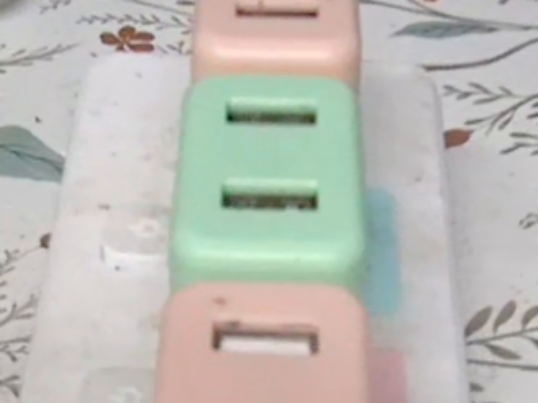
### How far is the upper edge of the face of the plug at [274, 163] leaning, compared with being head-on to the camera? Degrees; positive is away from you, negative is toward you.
55

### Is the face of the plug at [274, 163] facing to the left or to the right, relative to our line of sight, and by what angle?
To the right by 2 degrees.

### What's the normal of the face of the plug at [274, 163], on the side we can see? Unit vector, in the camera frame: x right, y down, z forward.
[0.01, -0.80, -0.60]

